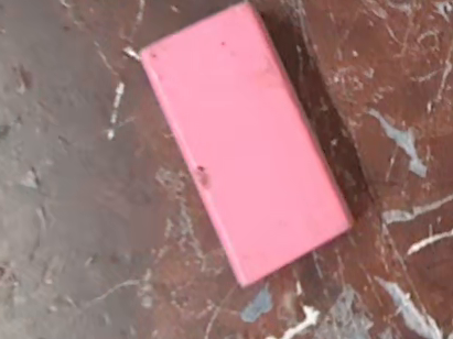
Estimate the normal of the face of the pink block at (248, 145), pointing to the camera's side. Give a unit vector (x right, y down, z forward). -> [-0.21, -0.02, -0.98]
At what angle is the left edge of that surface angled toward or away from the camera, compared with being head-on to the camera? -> 11 degrees away.
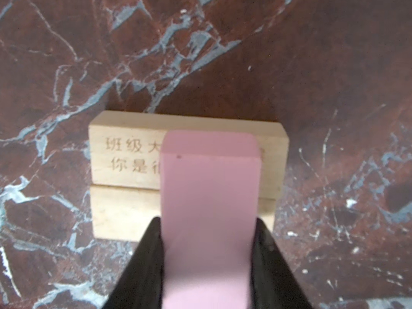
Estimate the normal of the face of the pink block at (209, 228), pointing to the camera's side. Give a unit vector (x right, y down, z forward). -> [-0.04, 0.48, -0.87]
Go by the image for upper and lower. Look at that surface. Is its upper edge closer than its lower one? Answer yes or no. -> Yes.
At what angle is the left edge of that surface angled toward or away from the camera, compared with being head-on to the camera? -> 2 degrees away.
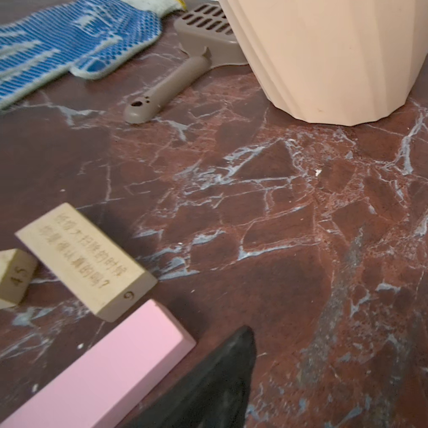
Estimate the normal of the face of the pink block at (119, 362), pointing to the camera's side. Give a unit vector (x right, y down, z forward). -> [-0.33, -0.55, -0.77]
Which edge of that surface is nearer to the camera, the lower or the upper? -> Lower.
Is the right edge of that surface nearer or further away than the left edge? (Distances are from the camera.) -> Nearer.
